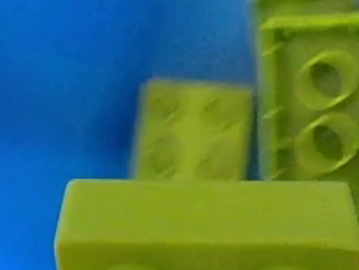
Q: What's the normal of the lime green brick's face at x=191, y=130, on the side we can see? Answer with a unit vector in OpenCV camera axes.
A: x=-0.29, y=-0.14, z=-0.95
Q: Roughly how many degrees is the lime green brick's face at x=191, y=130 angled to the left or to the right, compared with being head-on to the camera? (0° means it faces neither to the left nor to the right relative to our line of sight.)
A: left by 16 deg
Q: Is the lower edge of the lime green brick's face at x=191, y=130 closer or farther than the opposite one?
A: closer
